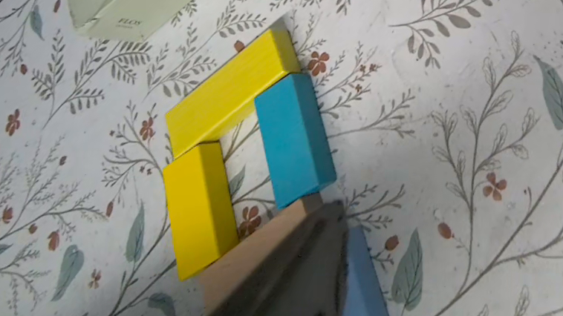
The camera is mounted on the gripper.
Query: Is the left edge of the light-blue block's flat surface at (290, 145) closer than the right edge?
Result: no
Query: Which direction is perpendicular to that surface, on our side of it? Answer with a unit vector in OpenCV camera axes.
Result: x=-0.70, y=0.05, z=-0.71
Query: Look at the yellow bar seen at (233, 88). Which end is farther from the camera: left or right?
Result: left
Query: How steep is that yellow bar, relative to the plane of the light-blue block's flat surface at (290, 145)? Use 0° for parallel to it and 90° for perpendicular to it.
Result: 1°
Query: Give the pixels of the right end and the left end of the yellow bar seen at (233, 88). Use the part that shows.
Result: (291, 37) and (166, 147)
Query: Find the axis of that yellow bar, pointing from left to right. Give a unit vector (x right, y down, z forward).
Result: x=0.61, y=-0.48, z=-0.62
